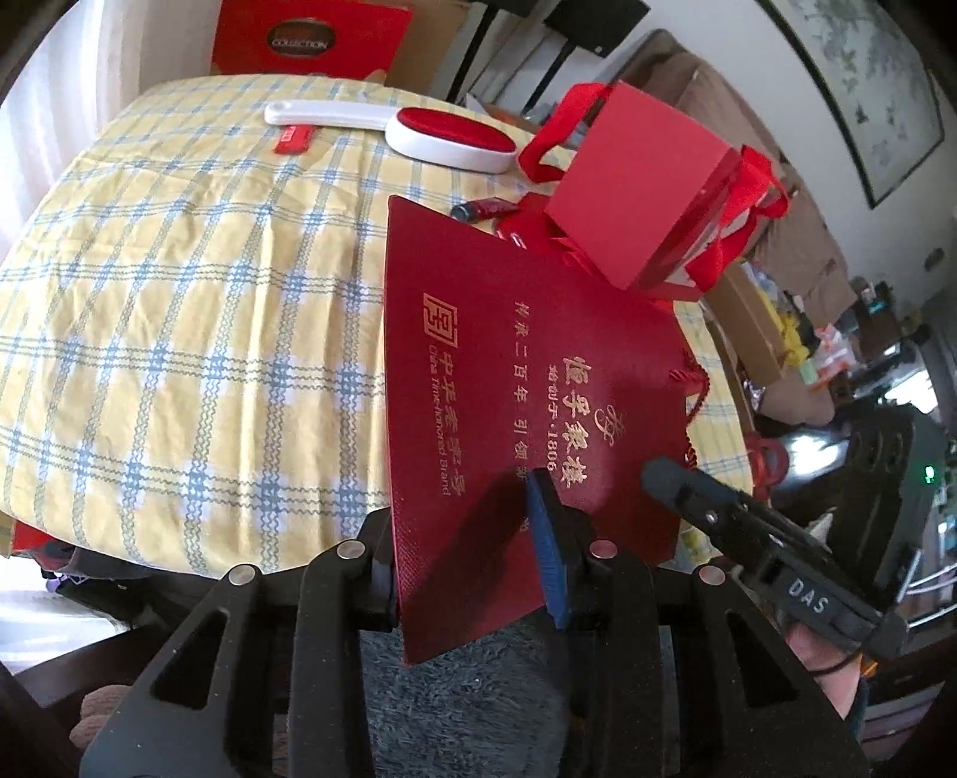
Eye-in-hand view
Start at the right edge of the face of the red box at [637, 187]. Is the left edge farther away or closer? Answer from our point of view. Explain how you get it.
Normal (right, down, forward): x=-0.81, y=0.11, z=-0.57
Result: farther away

